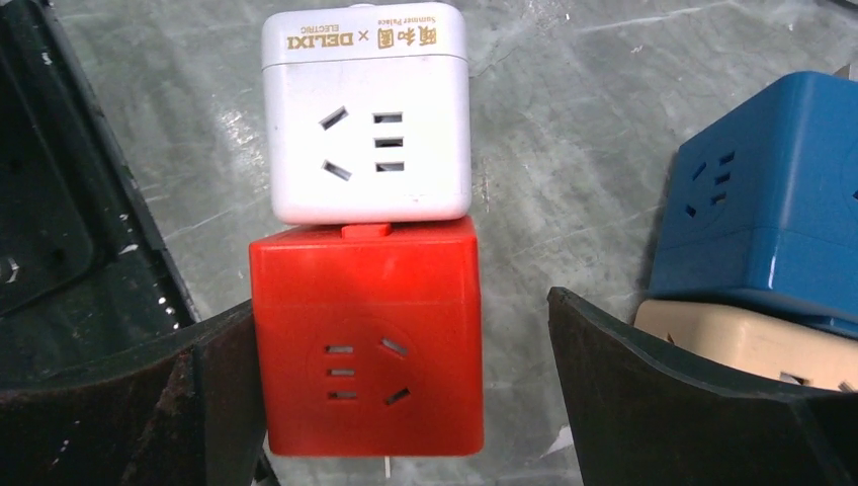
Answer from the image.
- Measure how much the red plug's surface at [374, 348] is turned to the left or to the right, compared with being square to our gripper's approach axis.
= to the left by 4 degrees
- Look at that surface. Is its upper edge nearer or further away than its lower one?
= nearer
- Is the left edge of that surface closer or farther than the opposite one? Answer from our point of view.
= farther
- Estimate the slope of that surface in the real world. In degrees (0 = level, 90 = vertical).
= 7 degrees
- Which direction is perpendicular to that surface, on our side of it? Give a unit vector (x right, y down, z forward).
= x=-0.07, y=0.12, z=-0.99
